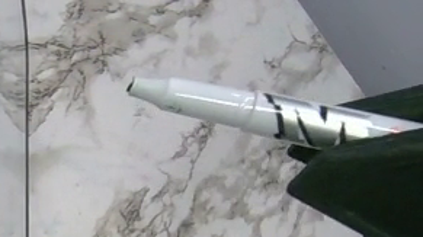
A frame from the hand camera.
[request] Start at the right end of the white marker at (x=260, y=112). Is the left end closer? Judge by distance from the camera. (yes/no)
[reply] yes
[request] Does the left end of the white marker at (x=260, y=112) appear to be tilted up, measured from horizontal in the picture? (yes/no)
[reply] yes
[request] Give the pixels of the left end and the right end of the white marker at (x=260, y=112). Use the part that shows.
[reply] (x=128, y=88) and (x=415, y=140)
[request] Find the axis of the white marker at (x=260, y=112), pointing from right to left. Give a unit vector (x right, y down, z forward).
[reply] x=-0.96, y=-0.25, z=-0.13
